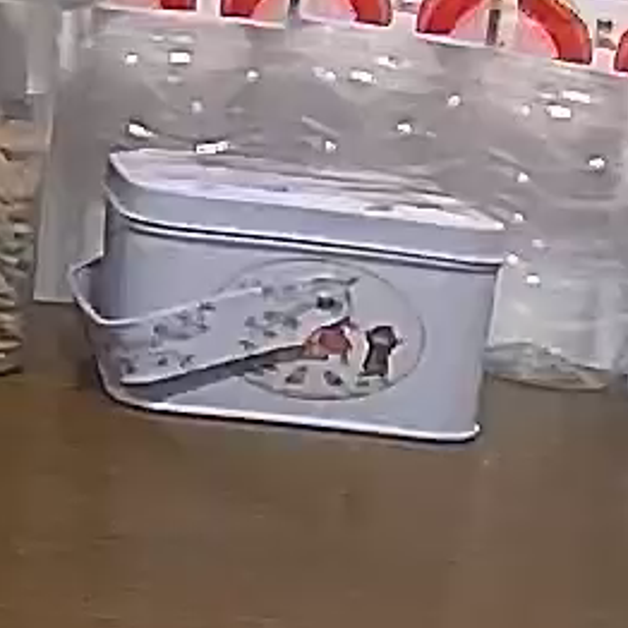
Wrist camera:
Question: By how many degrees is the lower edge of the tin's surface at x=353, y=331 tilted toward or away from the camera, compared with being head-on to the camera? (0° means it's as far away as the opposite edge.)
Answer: away from the camera by 12 degrees

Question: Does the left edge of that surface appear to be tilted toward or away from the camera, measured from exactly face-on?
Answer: toward the camera

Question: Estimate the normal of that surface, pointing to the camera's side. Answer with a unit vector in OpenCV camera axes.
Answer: (0.26, 0.18, -0.95)

